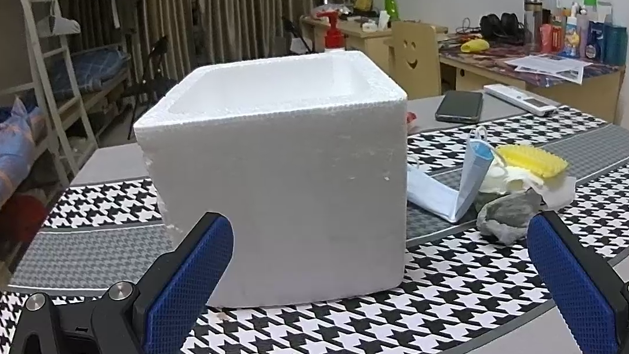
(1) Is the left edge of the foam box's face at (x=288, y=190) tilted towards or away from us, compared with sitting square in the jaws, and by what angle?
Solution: 11 degrees towards
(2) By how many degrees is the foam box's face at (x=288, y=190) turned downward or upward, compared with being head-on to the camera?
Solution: 28 degrees down
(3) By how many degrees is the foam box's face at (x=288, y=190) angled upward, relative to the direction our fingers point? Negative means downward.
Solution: 0
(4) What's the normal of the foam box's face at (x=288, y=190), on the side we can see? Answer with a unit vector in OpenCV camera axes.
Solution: [0.03, 0.44, -0.90]
